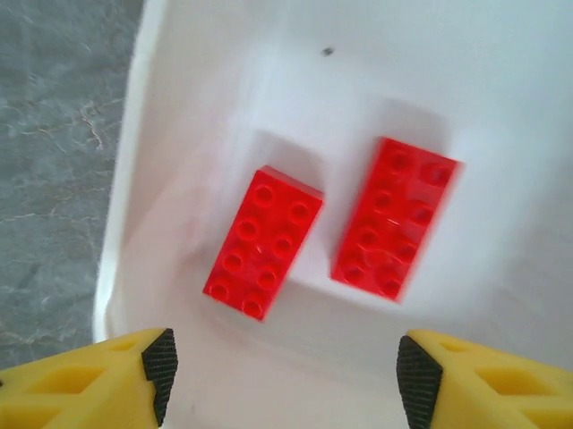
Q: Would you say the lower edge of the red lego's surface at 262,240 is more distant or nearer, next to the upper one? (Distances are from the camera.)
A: more distant
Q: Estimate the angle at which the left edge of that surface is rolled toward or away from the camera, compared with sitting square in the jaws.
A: away from the camera by 3 deg
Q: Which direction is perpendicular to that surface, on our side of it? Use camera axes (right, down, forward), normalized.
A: x=-0.06, y=0.28, z=-0.96
